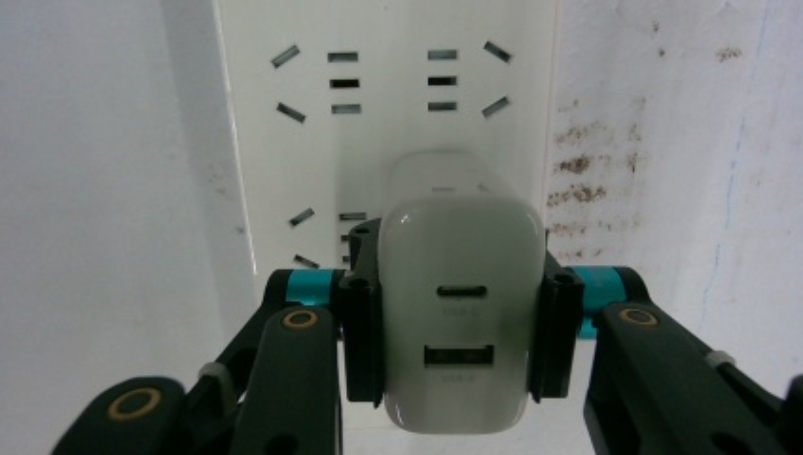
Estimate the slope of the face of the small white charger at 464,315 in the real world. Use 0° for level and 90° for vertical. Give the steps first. Normal (right, down, forward): x=0.02, y=0.29, z=-0.96
Up: x=0.06, y=0.31, z=-0.95
Result: 3°
